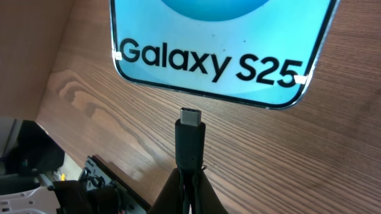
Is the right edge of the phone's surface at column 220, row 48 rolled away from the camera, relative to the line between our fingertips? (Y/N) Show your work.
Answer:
Normal (right, down, forward): (-0.30, 0.32, -0.90)
Line between the fingertips: (1.00, 0.01, 0.00)
Result: N
